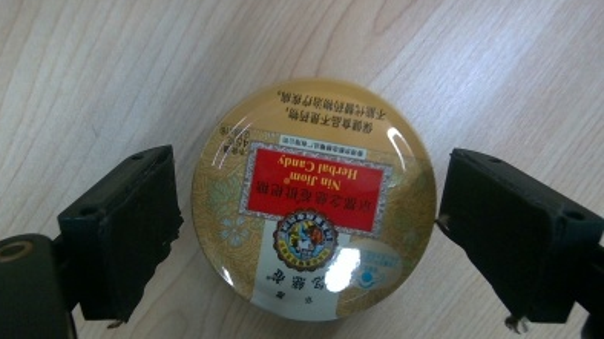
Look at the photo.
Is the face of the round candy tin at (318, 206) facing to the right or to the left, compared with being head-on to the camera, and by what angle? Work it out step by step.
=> Normal (right, down, forward): [0.04, 0.09, -1.00]
Result: To the right by 5°
